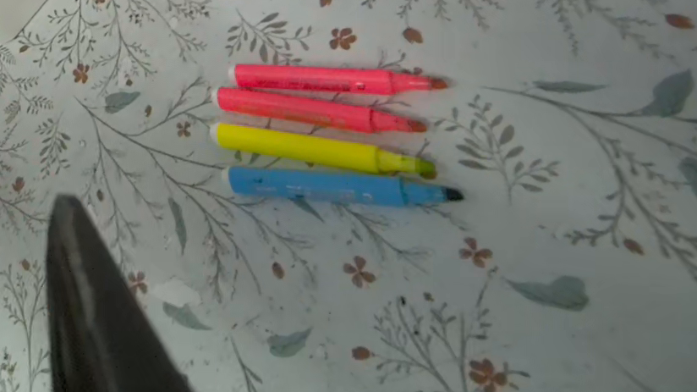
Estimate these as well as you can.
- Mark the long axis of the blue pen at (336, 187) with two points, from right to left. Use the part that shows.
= (464, 198) and (229, 179)
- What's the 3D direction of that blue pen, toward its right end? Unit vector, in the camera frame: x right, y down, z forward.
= [0.98, -0.04, -0.19]
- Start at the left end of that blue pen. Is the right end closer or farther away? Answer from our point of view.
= Closer.
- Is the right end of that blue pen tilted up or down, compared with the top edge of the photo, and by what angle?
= 5° down.
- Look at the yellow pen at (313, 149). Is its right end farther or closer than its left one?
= Closer.
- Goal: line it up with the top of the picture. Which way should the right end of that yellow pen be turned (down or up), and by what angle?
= Turn it 10° up.
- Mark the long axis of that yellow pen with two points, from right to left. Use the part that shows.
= (434, 170) and (211, 132)
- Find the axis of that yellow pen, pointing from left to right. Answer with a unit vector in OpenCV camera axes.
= [0.97, 0.09, -0.23]
